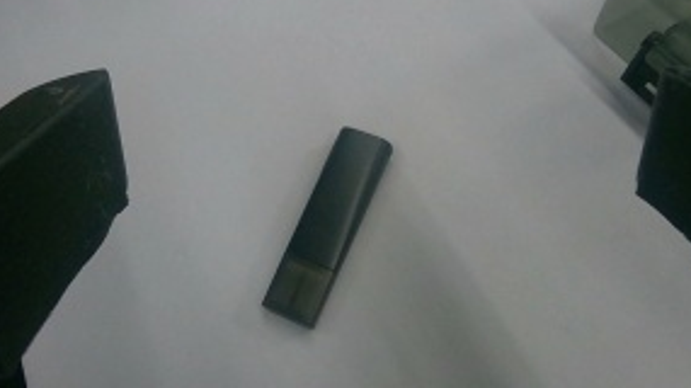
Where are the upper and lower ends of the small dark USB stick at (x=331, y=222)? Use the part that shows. (x=371, y=133) and (x=287, y=319)
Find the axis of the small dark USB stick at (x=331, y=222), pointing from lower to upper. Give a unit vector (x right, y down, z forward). x=0.40, y=-0.86, z=0.32
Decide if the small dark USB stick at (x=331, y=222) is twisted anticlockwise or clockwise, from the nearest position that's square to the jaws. clockwise
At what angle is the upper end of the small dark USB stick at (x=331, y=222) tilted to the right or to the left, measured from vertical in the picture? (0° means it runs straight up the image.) right by 24°
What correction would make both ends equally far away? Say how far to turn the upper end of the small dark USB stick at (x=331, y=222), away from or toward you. turn it toward me by 16°
